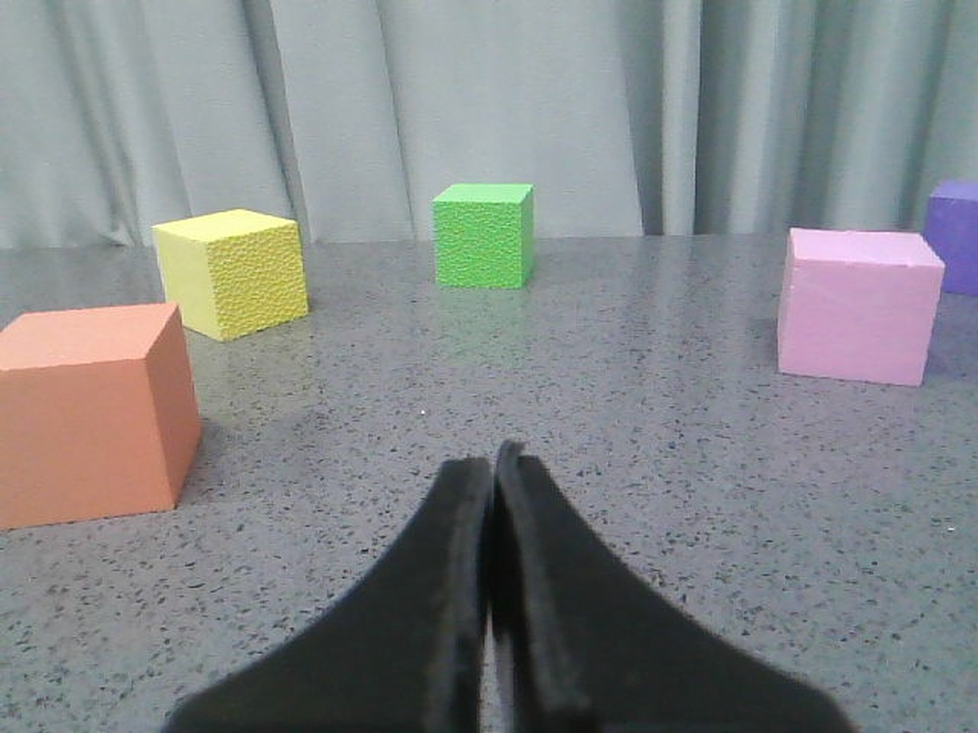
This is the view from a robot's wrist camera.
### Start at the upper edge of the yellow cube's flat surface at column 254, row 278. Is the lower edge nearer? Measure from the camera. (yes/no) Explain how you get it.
Normal (right, down, forward): (0.74, 0.27, -0.62)
Result: No.

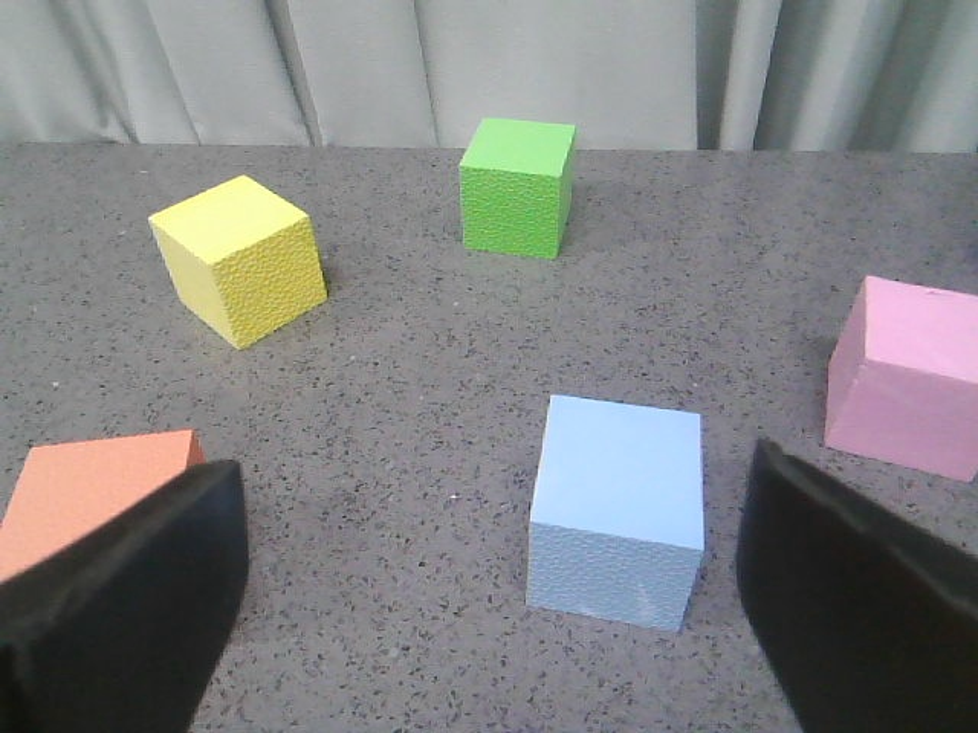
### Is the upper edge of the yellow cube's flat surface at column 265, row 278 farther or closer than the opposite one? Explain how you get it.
Normal (right, down, forward): (0.72, 0.49, -0.50)
Result: Closer.

